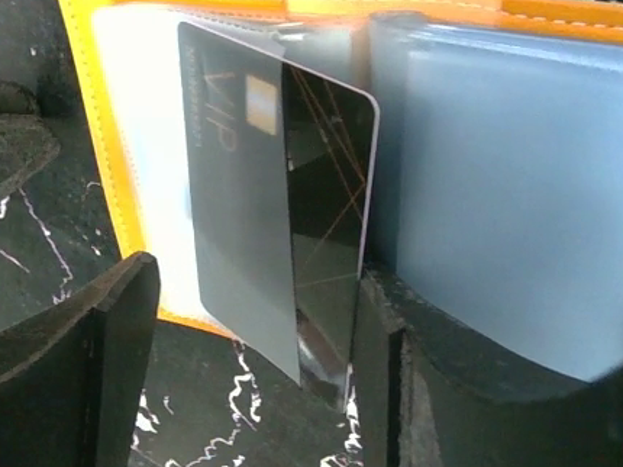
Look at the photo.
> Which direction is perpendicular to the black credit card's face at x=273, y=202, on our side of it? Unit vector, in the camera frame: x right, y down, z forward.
x=-0.64, y=0.42, z=-0.64
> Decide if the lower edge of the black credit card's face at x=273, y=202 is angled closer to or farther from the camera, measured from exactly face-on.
farther
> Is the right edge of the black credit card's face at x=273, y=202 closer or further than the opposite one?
closer
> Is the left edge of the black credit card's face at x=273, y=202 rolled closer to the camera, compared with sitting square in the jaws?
no
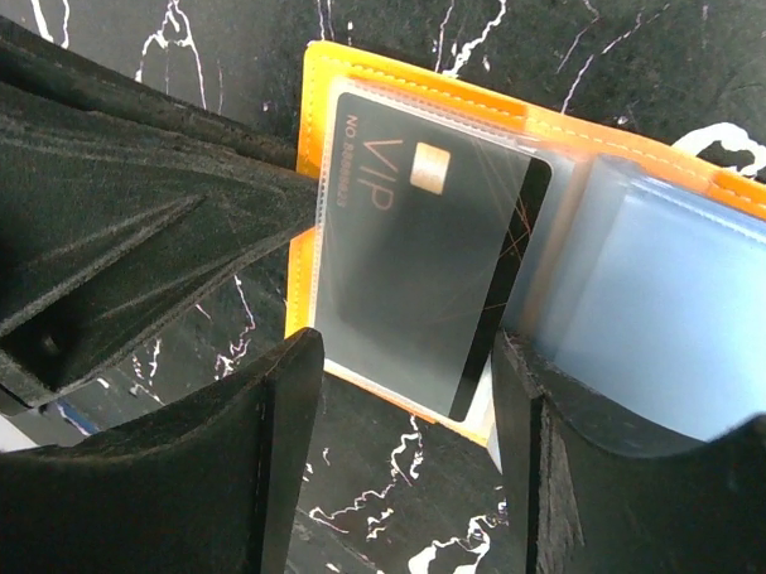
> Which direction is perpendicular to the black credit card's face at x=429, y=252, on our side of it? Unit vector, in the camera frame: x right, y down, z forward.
x=-0.45, y=0.43, z=-0.78
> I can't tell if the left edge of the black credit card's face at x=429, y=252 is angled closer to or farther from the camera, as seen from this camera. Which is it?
farther
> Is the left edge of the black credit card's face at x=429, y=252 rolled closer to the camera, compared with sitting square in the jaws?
no
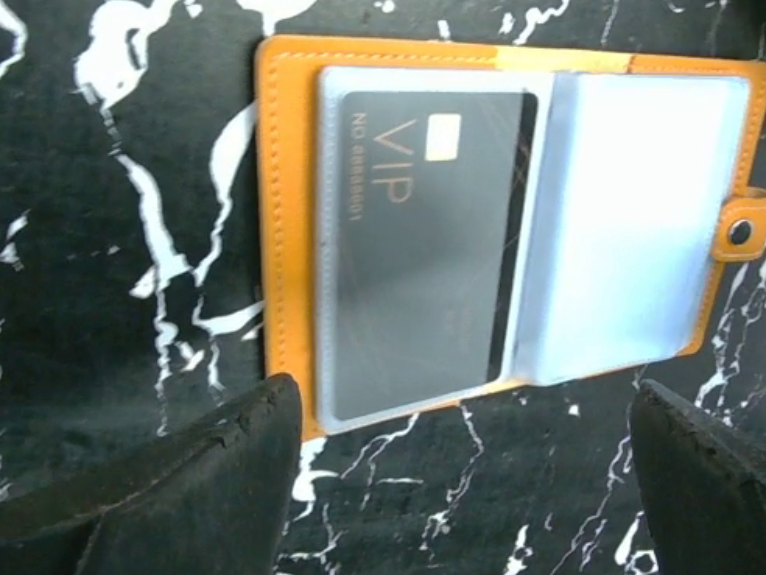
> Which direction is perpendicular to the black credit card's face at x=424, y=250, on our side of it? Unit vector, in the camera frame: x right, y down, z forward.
x=0.39, y=0.40, z=-0.83
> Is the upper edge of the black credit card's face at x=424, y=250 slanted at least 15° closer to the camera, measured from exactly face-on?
yes
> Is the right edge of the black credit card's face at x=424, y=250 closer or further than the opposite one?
further
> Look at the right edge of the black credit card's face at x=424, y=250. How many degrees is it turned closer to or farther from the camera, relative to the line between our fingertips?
farther by 30°
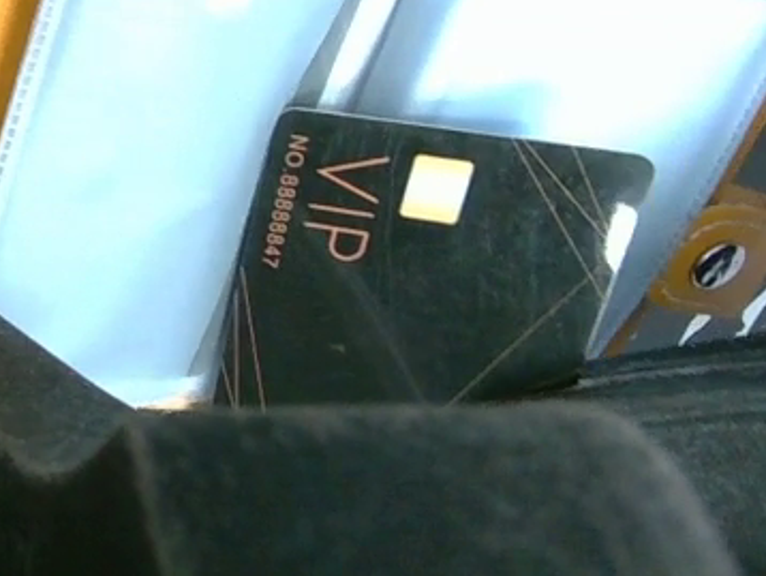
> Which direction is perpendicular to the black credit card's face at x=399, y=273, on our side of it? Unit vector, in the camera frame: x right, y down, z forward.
x=0.18, y=0.43, z=-0.88
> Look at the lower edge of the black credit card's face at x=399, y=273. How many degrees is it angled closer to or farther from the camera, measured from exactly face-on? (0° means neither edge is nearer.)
farther by 25°
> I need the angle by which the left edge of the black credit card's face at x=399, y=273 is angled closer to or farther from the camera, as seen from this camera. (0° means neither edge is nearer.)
closer by 12°
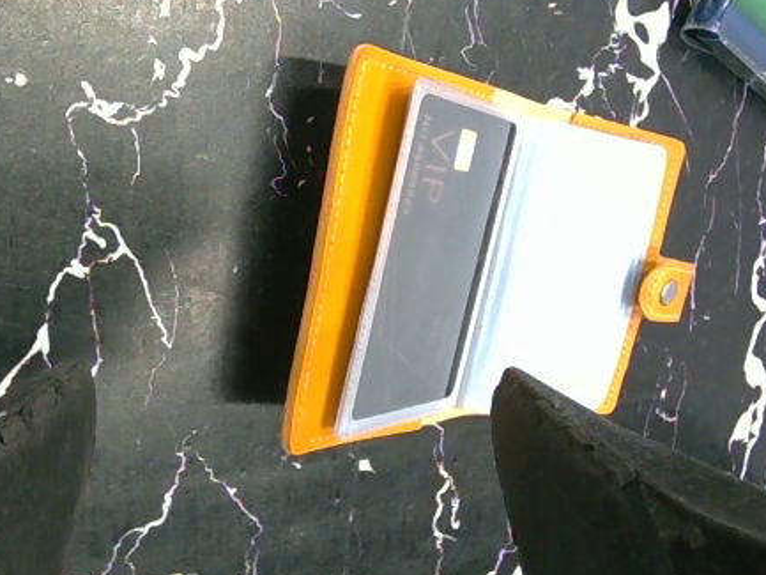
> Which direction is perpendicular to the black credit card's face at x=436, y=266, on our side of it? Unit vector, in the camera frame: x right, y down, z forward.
x=0.76, y=0.27, z=-0.59
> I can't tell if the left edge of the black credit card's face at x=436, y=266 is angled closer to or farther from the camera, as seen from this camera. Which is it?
closer
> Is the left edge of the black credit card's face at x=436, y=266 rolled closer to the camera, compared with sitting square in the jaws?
yes
